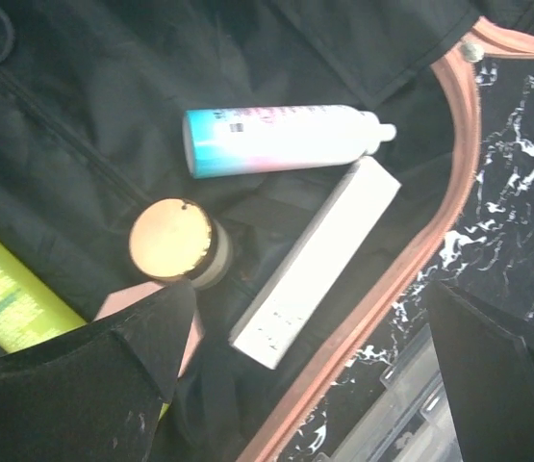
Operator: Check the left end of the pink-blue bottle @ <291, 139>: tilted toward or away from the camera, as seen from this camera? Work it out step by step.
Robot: Ends: left <184, 147>; right <395, 132>
Axis, right to left (right, down, forward): x=-0.97, y=0.14, z=-0.22
Result: Toward
